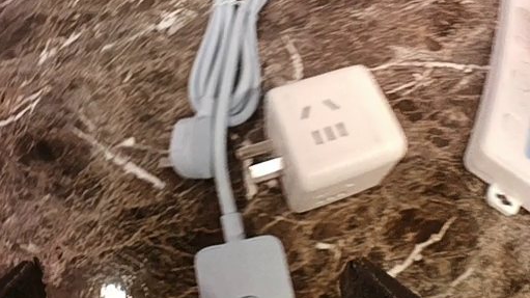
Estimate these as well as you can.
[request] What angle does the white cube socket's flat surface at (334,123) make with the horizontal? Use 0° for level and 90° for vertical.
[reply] 1 degree.
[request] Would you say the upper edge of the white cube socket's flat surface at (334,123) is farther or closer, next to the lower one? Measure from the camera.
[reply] Farther.
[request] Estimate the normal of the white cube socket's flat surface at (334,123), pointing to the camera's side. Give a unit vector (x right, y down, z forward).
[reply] [0.02, -0.39, -0.92]
